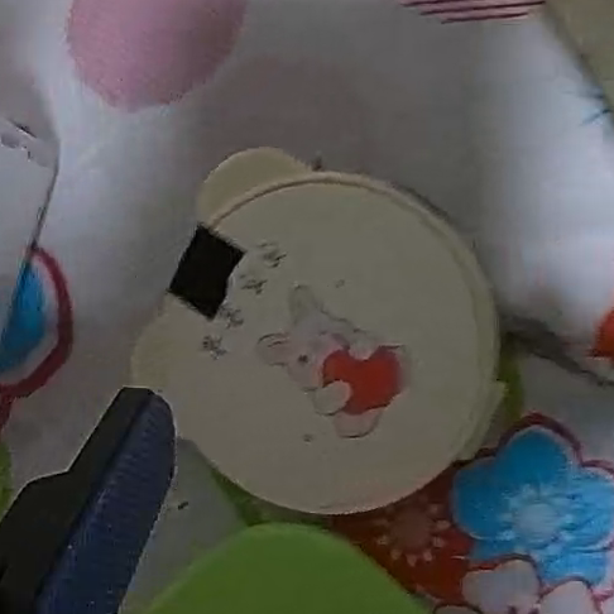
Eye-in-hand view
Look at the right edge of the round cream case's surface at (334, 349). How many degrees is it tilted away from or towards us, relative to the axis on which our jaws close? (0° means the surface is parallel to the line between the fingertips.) 10° towards
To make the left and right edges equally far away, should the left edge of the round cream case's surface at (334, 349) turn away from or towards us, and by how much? turn it 15° towards us
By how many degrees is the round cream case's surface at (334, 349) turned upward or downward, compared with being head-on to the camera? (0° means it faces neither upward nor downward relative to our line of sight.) 4° down
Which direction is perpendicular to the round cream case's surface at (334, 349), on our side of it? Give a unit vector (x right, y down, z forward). [-0.29, 0.02, -0.96]
